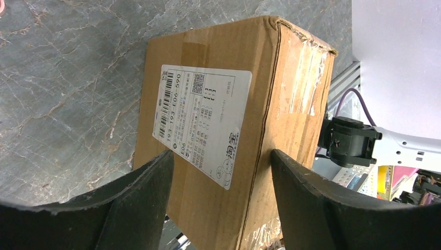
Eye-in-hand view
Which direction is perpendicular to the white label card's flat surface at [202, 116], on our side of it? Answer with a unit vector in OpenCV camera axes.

x=-0.77, y=-0.04, z=-0.64

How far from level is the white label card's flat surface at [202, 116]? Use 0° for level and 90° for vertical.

90 degrees.

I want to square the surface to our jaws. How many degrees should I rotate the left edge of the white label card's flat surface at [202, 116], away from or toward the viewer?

Turn it 49 degrees toward the viewer.

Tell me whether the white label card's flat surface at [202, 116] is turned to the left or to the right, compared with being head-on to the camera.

To the left.

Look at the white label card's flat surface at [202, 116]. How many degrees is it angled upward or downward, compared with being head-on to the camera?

6 degrees upward.

